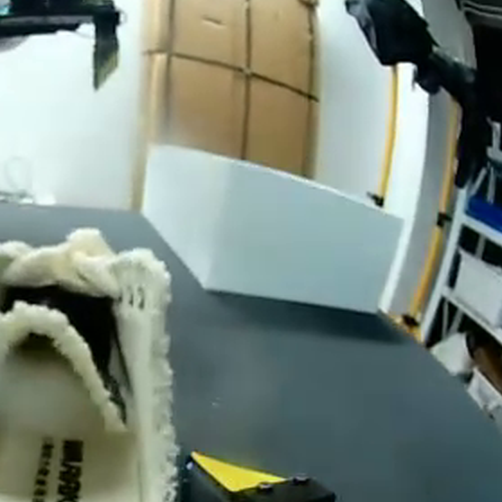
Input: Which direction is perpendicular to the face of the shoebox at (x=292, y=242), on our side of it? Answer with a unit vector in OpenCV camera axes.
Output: (0.42, 0.33, -0.85)
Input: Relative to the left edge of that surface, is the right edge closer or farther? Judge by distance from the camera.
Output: Farther.
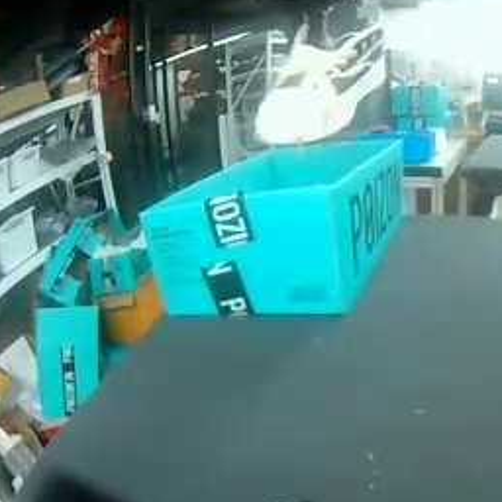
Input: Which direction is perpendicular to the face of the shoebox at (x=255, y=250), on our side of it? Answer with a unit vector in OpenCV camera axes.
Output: (-0.44, 0.39, -0.80)
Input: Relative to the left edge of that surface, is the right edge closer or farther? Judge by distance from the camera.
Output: Closer.
